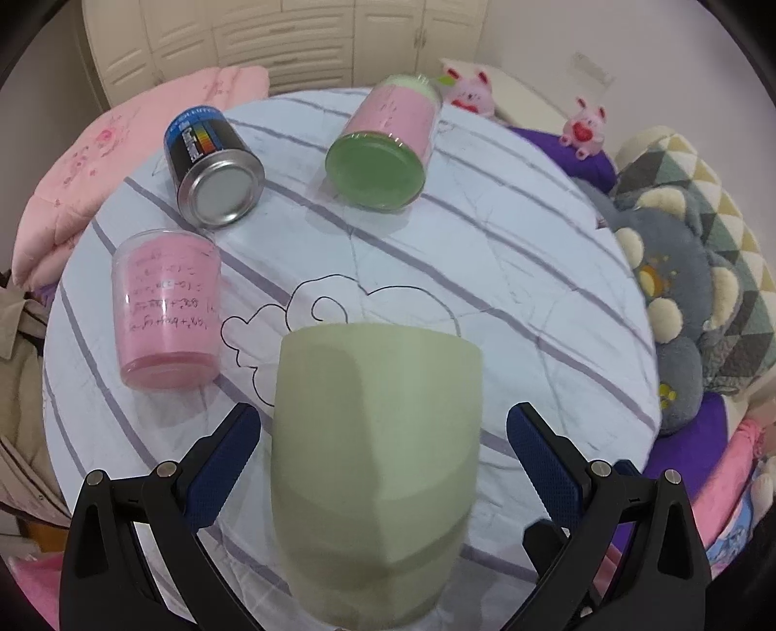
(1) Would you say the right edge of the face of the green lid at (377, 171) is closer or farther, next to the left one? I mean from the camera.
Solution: Closer.
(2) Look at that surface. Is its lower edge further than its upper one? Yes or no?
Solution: Yes.
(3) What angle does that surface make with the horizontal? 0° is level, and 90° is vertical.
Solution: 86°.
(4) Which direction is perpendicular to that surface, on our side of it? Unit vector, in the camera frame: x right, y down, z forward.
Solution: x=-0.19, y=0.84, z=-0.51
